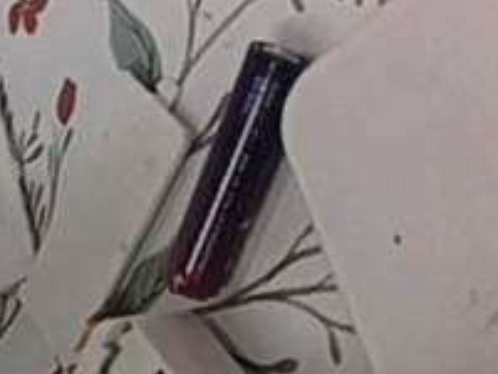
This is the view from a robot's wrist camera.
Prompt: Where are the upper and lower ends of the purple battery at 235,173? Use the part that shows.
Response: 279,47 and 189,298

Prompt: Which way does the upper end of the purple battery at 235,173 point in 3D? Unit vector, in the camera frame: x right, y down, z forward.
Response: x=0.34, y=-0.91, z=-0.26

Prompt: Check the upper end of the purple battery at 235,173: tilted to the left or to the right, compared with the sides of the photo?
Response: Right.

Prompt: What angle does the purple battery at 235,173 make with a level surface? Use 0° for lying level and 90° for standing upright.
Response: 2 deg.

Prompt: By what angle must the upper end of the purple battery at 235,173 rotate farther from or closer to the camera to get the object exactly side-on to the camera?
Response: Turn it 15 deg farther from the camera.

